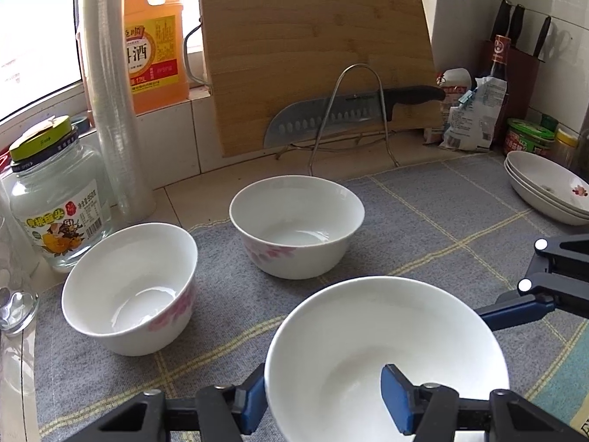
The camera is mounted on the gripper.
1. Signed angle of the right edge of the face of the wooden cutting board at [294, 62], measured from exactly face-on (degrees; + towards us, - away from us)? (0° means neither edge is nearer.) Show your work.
Normal (right, down, forward): [0.44, 0.14, -0.89]
Result: -27
